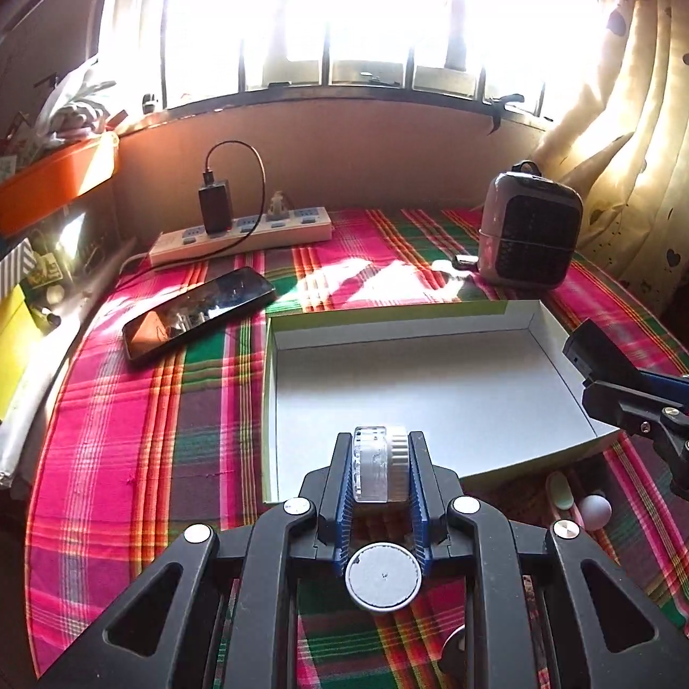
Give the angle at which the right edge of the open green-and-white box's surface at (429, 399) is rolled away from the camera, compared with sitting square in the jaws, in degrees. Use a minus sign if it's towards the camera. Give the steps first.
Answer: Normal (right, down, forward): x=-0.01, y=-0.73, z=-0.69
Line between the fingertips: x=1.00, y=0.00, z=-0.09
Result: 3
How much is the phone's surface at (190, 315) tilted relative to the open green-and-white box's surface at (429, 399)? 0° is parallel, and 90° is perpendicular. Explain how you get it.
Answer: Normal (right, down, forward): x=-0.02, y=-0.74, z=-0.68
Other normal: x=-0.01, y=-0.73, z=-0.69
Result: 1°
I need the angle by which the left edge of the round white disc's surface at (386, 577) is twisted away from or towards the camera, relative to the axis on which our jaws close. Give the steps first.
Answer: Normal (right, down, forward): x=0.01, y=-0.75, z=-0.66
Line between the fingertips: x=1.00, y=0.00, z=-0.09
Result: towards the camera by 4°
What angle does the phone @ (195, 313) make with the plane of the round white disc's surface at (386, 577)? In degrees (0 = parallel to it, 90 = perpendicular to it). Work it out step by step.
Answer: Ends: left (123, 351); right (270, 279)
Axis, right to left (right, down, forward): x=-0.78, y=0.43, z=-0.45
Other normal: x=0.01, y=-0.75, z=-0.66
Result: 2°
